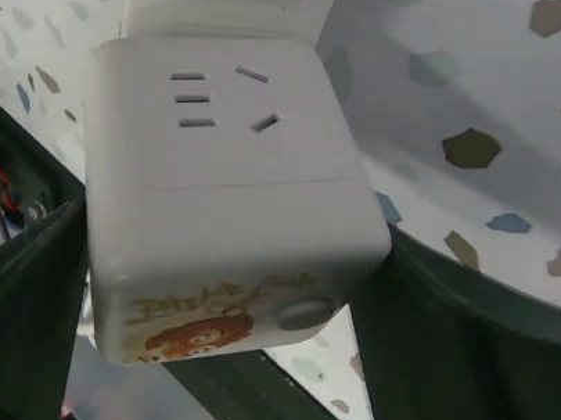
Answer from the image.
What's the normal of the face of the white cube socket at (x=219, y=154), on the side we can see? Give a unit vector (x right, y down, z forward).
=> x=0.22, y=-0.51, z=-0.83
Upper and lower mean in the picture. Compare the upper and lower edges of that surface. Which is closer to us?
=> lower
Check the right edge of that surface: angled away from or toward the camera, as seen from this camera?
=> away
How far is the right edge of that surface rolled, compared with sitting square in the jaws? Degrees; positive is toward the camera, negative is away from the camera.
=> -7
